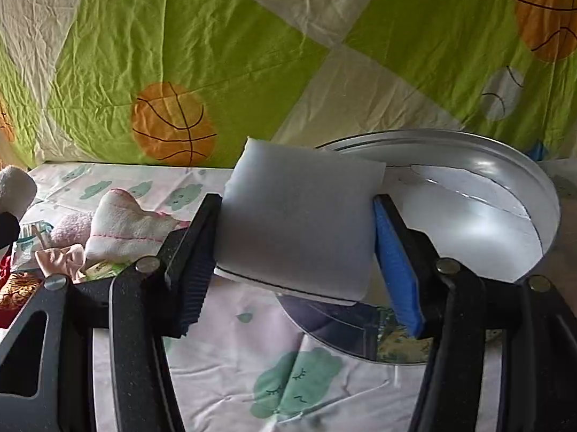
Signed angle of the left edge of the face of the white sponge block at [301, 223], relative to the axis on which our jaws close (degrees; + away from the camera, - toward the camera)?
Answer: 1
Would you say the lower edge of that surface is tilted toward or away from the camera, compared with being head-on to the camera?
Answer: toward
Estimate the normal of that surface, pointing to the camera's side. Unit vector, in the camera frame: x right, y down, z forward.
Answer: x=-0.03, y=-0.39, z=-0.92
